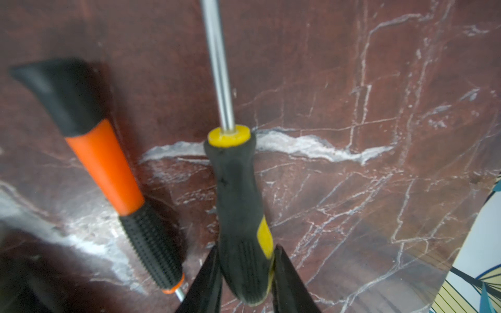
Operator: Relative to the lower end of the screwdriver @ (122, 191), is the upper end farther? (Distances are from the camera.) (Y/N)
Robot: N
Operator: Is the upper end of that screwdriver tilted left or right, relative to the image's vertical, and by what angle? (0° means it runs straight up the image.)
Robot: 30° left.
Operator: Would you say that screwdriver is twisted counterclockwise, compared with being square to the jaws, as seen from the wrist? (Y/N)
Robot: Y
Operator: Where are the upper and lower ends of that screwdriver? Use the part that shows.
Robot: (47, 59) and (184, 299)
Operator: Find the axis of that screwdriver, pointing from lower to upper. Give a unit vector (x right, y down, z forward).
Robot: (-0.20, -0.88, -0.42)
